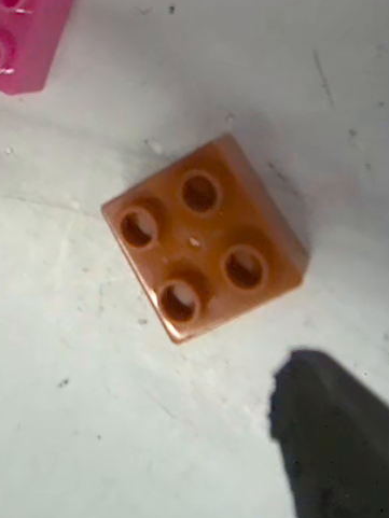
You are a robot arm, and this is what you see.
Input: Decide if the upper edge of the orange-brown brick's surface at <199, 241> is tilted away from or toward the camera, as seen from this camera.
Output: Toward the camera.
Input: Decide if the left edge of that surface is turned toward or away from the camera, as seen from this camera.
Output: Away from the camera.
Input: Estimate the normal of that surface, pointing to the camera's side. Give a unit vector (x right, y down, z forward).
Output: [-0.20, 0.22, -0.95]
